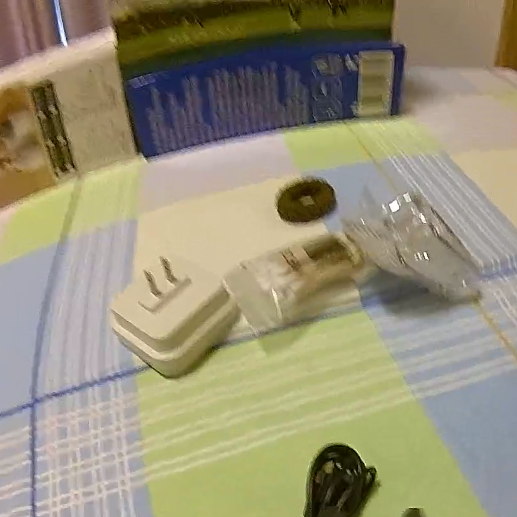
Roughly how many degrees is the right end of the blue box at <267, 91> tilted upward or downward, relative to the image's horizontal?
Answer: 9 deg upward.
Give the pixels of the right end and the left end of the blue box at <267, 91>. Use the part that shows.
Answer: <406, 77> and <131, 123>
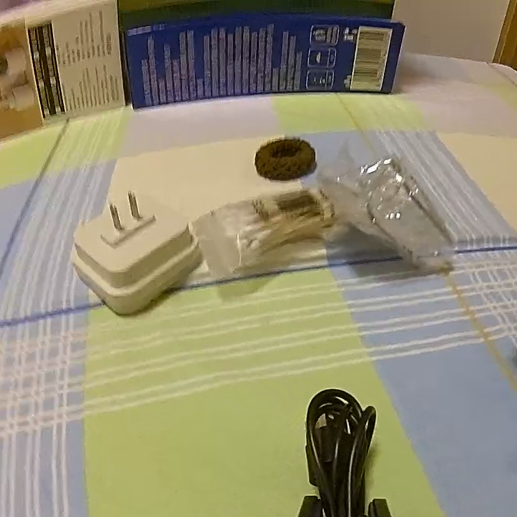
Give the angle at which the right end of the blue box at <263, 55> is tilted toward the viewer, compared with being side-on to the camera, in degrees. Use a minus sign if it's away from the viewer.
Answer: -8
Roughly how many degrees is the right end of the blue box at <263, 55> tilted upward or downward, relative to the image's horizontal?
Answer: 3 deg upward.
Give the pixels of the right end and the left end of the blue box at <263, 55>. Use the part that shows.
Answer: <401, 59> and <126, 72>
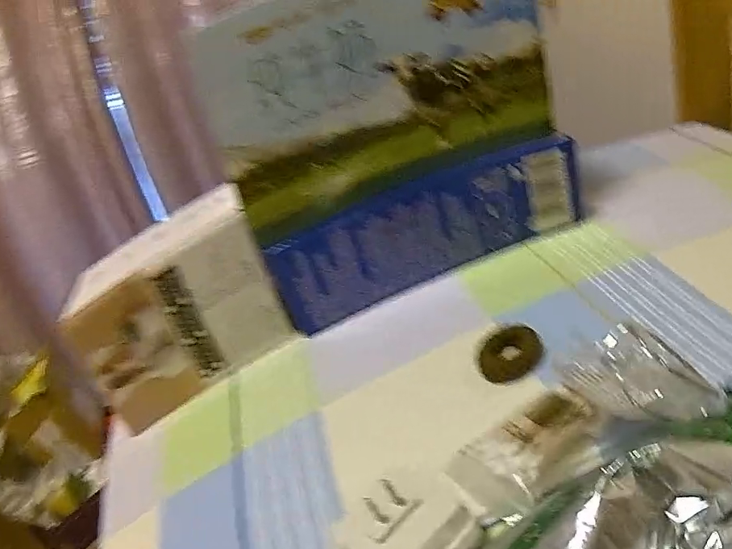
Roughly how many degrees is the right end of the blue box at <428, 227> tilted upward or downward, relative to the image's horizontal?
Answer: 23 deg upward.
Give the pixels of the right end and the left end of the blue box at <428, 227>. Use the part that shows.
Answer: <582, 170> and <281, 299>
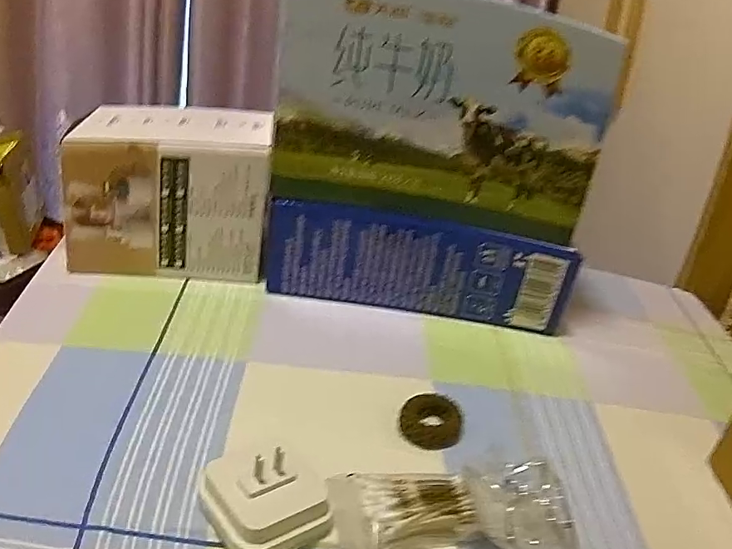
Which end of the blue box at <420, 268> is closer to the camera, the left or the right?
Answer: The left end.
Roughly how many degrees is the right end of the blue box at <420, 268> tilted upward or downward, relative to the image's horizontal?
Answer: 10 deg downward.
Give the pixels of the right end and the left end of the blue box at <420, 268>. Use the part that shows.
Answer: <574, 300> and <265, 245>
